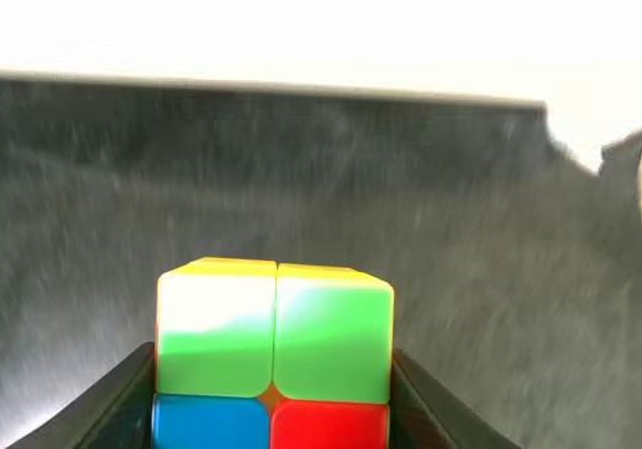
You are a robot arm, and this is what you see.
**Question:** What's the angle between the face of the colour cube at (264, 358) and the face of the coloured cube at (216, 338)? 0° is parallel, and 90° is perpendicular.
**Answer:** 1°

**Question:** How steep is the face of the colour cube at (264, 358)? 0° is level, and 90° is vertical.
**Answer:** 9°

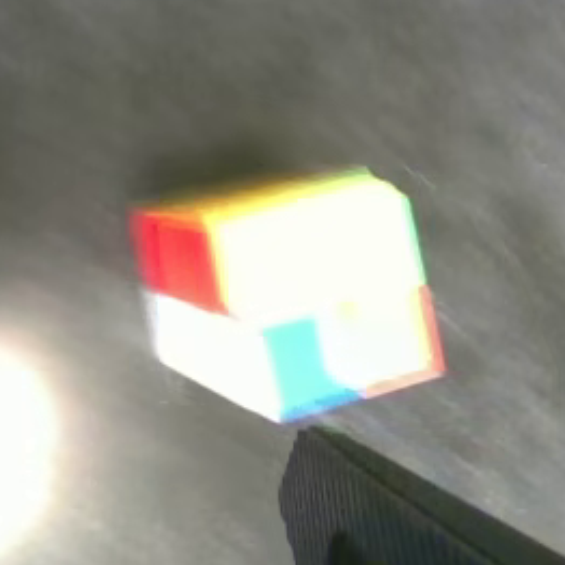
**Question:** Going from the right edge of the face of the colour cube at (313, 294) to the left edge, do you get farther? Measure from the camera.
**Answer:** no

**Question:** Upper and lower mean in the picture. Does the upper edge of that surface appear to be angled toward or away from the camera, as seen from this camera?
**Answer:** toward

